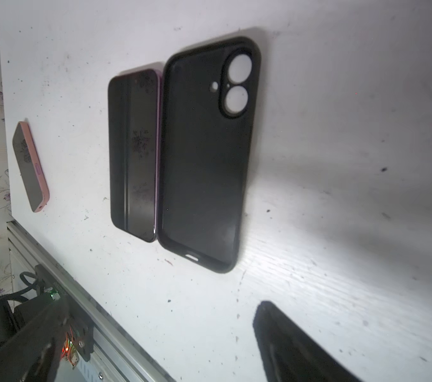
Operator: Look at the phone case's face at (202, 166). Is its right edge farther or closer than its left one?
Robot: closer
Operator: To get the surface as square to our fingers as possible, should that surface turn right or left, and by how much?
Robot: turn it right by 43 degrees
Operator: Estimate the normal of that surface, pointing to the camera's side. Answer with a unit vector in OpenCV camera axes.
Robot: (-0.44, 0.14, -0.88)
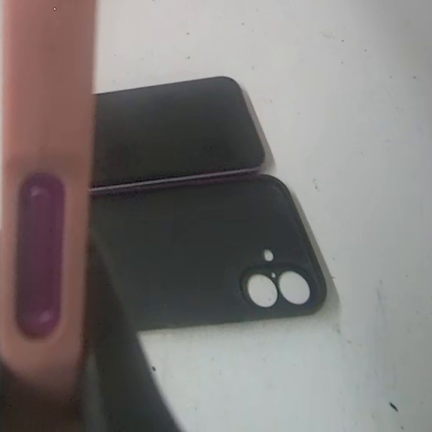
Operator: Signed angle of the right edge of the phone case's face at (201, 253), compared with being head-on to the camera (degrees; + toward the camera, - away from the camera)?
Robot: -6
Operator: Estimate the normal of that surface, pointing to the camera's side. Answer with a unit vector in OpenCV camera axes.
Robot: (0.11, -0.41, -0.90)
